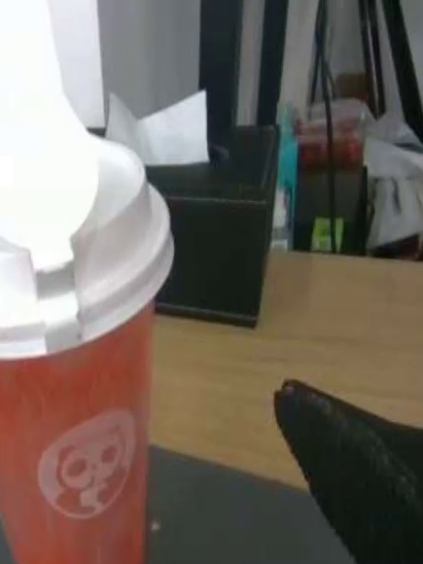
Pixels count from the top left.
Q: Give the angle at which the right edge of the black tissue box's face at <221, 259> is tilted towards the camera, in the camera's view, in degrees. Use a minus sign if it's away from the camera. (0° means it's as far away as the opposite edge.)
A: 6
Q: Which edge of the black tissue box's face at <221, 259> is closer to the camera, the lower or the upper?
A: The upper edge.
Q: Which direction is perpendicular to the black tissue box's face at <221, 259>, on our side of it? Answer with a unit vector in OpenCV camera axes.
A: (-0.12, 0.48, -0.87)
